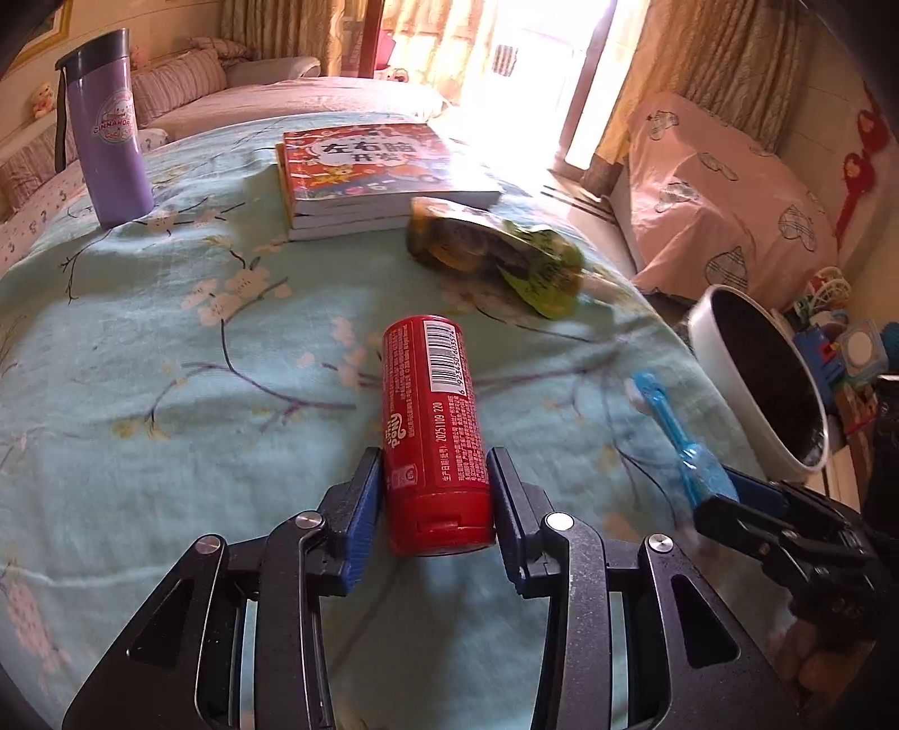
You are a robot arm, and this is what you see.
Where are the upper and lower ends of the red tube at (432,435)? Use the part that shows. (422,315) and (441,555)
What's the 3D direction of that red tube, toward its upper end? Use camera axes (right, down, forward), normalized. (-0.10, -0.78, 0.61)
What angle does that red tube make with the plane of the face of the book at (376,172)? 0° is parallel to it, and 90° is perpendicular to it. 3 deg
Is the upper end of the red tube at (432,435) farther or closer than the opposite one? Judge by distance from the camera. farther
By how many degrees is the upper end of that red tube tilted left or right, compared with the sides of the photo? 5 deg left
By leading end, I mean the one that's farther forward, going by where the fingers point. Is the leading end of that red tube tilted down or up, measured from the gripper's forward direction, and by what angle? 37 deg up
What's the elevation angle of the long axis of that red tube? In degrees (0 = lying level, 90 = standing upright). 3 deg
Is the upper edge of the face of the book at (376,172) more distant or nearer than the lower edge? more distant
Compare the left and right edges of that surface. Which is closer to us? left
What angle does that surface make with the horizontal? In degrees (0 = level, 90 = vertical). 2 deg
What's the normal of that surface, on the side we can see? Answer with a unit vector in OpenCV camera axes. (0.23, -0.58, -0.79)
